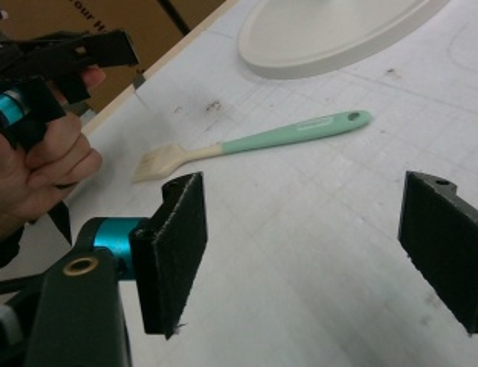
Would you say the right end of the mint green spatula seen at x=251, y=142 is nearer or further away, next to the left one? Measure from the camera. nearer
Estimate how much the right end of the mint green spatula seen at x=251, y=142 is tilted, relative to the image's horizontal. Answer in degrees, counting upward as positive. 12
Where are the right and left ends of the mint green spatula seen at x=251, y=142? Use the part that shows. x=371, y=117 and x=129, y=168
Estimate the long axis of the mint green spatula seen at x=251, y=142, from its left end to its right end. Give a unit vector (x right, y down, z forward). x=0.78, y=-0.10, z=-0.61
